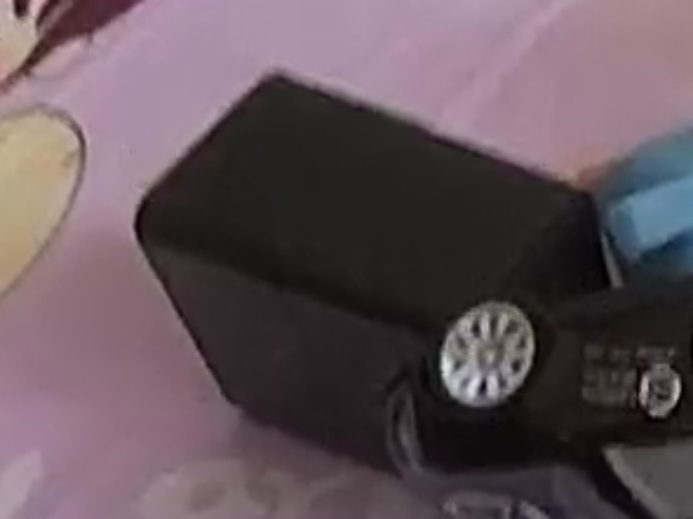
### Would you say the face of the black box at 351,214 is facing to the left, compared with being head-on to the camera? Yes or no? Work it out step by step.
Normal (right, down, forward): x=-0.28, y=-0.64, z=-0.71
Result: yes

